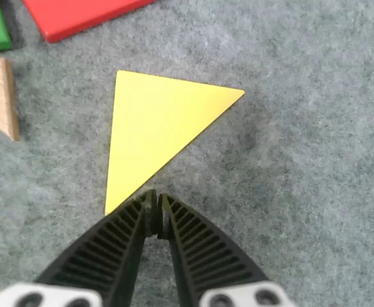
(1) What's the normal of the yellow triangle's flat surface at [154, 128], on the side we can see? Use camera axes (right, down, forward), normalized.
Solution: x=0.30, y=-0.07, z=-0.95
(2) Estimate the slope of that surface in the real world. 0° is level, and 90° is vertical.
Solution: 2 degrees.
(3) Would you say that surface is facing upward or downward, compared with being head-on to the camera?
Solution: Up.
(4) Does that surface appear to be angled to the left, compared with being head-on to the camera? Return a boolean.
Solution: False
